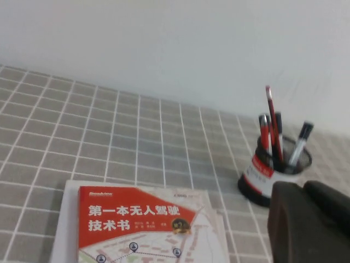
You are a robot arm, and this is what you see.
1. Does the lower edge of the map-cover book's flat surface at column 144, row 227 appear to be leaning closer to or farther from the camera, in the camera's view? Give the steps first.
Normal (right, down, forward): (0.23, -0.80, -0.55)
Result: Closer to the camera.
